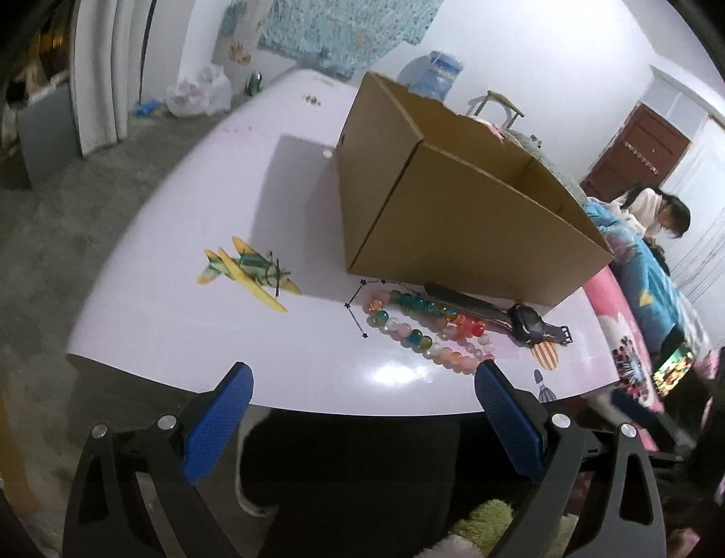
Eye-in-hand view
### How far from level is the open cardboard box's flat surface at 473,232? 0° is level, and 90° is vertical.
89°

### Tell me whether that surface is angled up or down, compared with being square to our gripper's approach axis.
down

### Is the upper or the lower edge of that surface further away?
the lower edge

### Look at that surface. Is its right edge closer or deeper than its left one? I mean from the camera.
deeper

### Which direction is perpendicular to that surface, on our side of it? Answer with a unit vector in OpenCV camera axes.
x=0.09, y=0.81, z=-0.58

